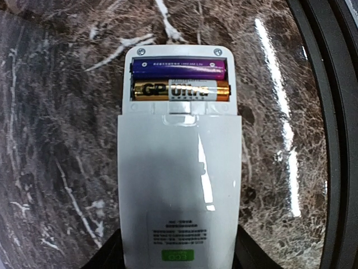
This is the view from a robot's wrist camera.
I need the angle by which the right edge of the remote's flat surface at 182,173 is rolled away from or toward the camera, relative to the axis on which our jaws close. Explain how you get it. Normal (right, down, forward): (-0.01, -0.07, -1.00)
Line between the fingertips: (1.00, -0.02, 0.01)
Result: Toward by 1°
